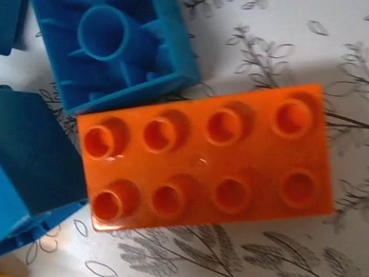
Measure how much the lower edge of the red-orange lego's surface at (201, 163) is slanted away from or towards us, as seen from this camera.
6° away from us
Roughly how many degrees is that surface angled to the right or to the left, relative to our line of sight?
17° to the left
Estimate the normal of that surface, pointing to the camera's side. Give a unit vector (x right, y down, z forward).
[-0.33, 0.04, -0.94]
